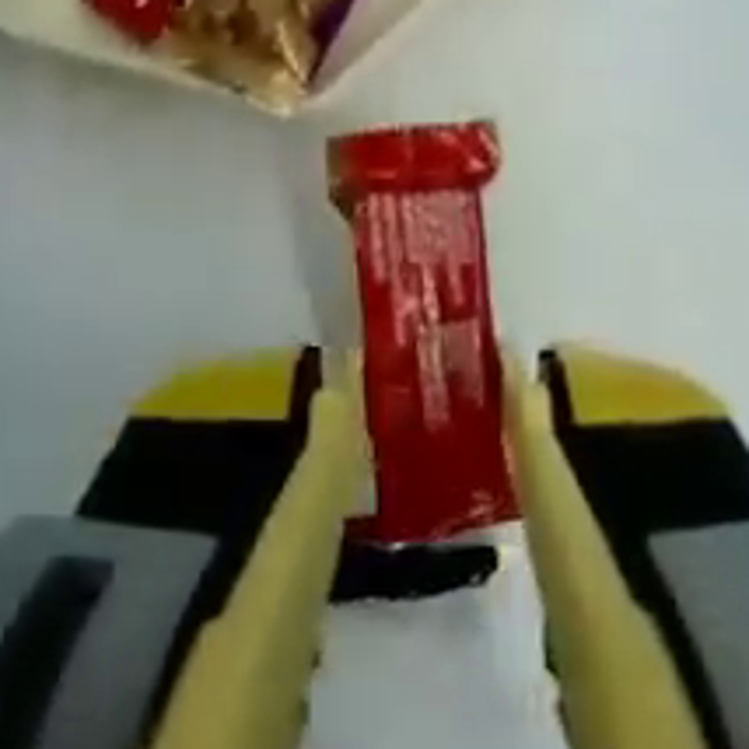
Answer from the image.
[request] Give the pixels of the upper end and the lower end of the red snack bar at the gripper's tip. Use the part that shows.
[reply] (x=410, y=128) and (x=450, y=539)
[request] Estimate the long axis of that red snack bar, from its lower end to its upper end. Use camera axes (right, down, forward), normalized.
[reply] [-0.08, -1.00, -0.03]
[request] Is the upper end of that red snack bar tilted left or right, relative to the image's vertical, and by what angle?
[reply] 6° left
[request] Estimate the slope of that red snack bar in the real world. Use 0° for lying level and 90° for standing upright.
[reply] 0°
